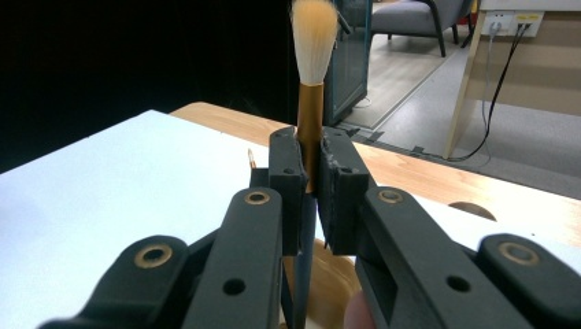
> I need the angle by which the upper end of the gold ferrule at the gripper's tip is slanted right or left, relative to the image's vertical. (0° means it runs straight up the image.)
0°.
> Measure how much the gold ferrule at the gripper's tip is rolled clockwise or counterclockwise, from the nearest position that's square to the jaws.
Counterclockwise by 2°.
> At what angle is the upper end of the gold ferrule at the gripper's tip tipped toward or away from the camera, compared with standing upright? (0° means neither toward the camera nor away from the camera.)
Away from the camera by 18°.
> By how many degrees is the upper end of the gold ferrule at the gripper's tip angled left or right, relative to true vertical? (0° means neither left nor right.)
Right by 2°.
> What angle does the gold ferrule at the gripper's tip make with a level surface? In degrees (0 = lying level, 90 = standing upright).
72°.
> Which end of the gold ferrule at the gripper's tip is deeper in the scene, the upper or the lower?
The lower end.
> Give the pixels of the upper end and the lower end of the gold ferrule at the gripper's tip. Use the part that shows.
(310, 84) and (310, 192)
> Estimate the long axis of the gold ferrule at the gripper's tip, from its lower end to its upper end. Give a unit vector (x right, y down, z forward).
x=-0.02, y=-0.96, z=-0.28
